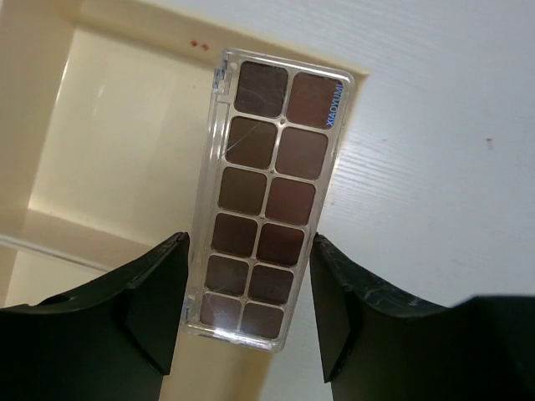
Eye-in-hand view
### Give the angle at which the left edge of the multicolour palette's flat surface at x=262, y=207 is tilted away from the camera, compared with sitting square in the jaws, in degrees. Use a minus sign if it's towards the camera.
4

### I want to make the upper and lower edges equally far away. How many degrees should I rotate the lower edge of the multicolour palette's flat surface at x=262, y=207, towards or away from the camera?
turn it towards the camera by 15 degrees

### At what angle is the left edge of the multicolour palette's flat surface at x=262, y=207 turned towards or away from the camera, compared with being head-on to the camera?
away from the camera by 4 degrees

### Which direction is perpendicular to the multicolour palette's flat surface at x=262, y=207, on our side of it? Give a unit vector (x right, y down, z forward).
x=-0.06, y=0.23, z=-0.97

